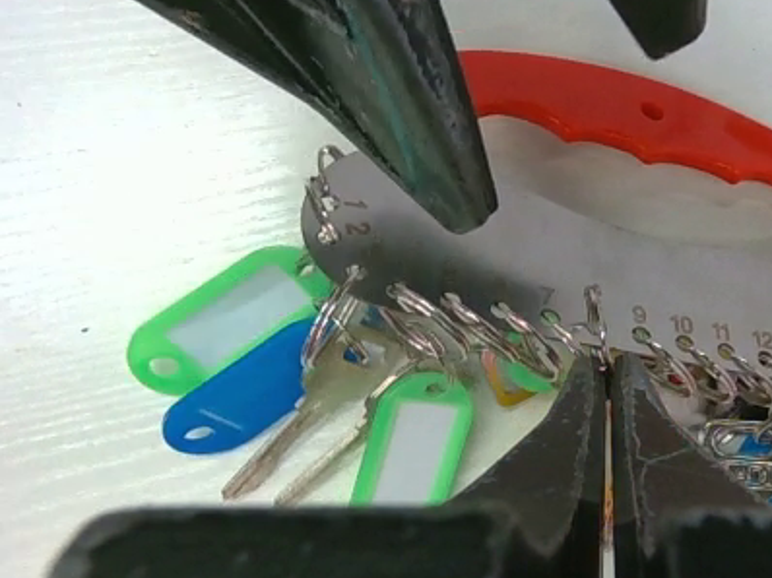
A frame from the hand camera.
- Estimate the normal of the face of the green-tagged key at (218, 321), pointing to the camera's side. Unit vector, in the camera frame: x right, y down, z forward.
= [-0.09, -0.11, -0.99]
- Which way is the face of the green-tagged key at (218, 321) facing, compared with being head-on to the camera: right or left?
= Left
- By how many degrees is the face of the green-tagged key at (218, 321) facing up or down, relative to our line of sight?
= 4° up
